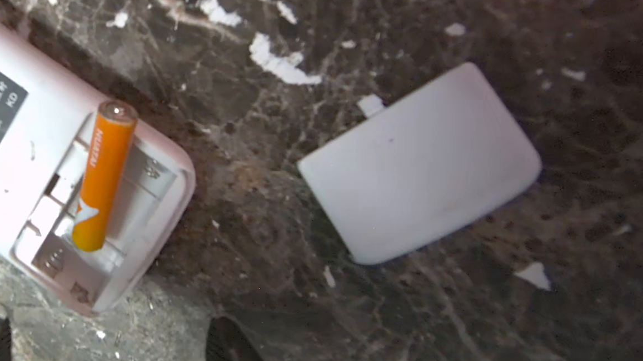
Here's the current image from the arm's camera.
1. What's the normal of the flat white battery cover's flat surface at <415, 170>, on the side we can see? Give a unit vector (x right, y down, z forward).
(0.28, 0.16, -0.95)
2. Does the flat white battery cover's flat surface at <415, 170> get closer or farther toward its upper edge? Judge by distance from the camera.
closer
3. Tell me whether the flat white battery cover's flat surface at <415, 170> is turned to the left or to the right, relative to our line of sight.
to the right
